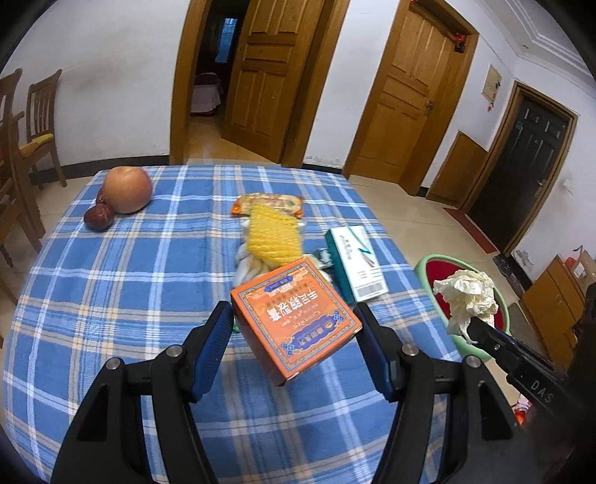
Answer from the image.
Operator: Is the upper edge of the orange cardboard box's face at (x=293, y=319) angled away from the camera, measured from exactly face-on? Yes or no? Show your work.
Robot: Normal (right, down, forward): (0.14, -0.61, -0.78)
Result: Yes.
